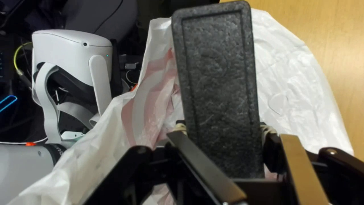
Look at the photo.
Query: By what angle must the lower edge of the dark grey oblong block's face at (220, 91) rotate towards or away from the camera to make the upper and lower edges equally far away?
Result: Turn it 6 deg towards the camera
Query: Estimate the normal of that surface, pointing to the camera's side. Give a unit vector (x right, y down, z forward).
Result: x=-0.06, y=0.16, z=-0.99
